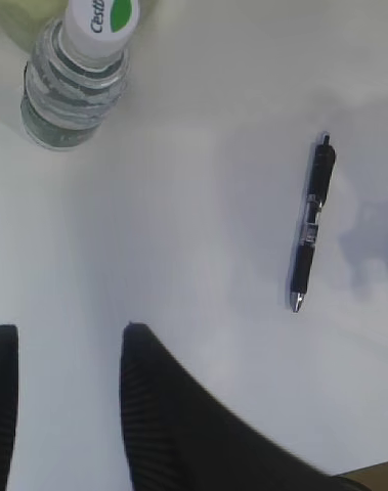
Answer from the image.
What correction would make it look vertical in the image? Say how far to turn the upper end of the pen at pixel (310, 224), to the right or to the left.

Turn it 11 degrees to the left.

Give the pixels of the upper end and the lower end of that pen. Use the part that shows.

(329, 134) and (293, 312)

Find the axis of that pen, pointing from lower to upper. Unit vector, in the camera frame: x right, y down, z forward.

[0.20, -0.98, 0.07]

